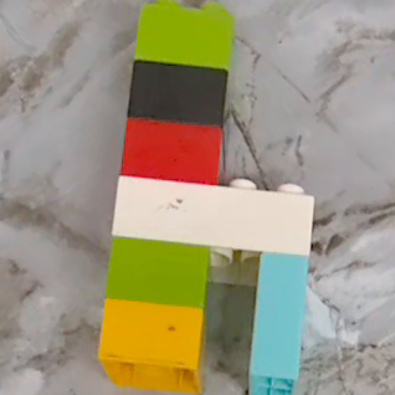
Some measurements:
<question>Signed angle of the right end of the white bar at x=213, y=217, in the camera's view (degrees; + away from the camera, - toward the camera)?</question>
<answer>-1</answer>
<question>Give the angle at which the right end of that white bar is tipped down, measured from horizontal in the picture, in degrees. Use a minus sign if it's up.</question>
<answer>5</answer>
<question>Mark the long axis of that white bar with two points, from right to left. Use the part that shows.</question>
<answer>x=312, y=225 and x=113, y=209</answer>
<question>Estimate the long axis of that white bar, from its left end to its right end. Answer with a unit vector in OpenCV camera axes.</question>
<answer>x=1.00, y=0.06, z=-0.03</answer>
